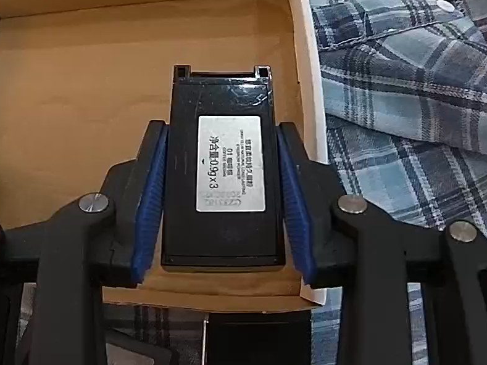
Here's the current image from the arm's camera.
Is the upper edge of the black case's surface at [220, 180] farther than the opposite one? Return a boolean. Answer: true
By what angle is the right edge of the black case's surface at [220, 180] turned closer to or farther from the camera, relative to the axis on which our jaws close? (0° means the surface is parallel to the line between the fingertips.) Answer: closer by 3 deg
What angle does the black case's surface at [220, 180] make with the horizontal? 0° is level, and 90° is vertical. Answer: 7 deg
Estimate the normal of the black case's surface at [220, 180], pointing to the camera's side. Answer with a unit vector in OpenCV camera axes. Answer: (0.02, -0.28, -0.96)
